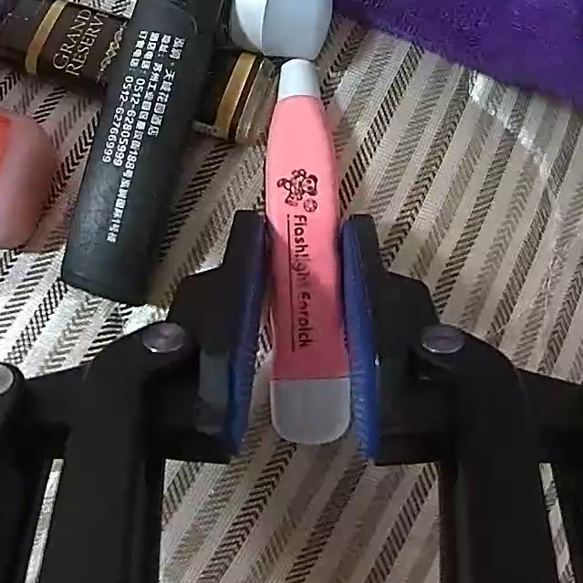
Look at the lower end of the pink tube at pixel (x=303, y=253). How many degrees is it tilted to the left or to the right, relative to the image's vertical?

3° to the right

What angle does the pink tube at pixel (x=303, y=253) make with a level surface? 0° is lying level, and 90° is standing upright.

6°

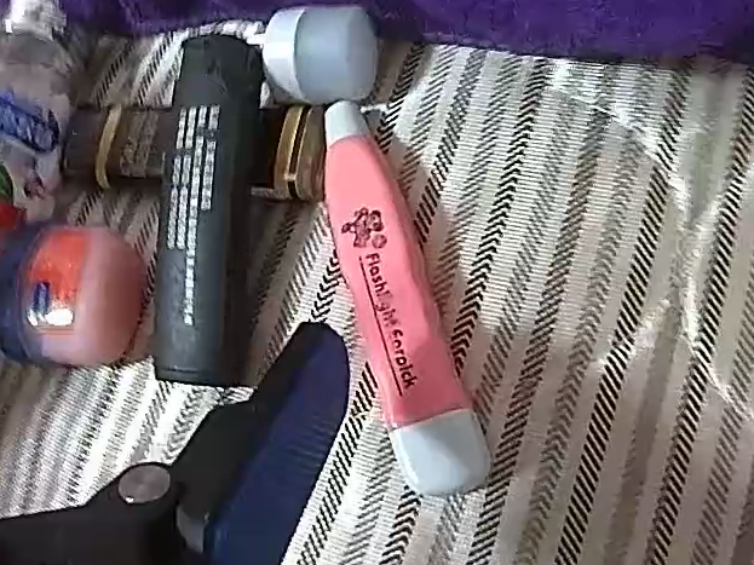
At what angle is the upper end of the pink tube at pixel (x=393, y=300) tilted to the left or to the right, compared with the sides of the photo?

17° to the left

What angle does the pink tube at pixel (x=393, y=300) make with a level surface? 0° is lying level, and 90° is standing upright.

2°

